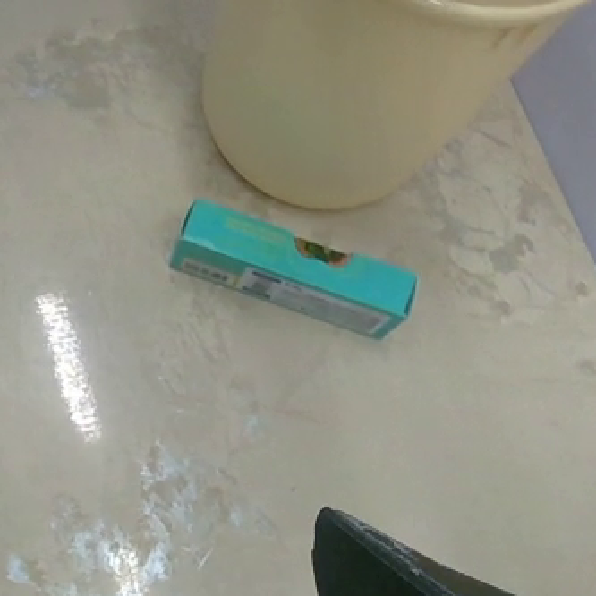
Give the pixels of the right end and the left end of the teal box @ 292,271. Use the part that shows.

408,315 and 181,229

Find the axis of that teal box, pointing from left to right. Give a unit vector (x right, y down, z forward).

[0.91, 0.37, 0.18]

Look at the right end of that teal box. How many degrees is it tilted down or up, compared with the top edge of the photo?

21° down

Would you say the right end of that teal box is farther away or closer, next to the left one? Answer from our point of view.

farther away

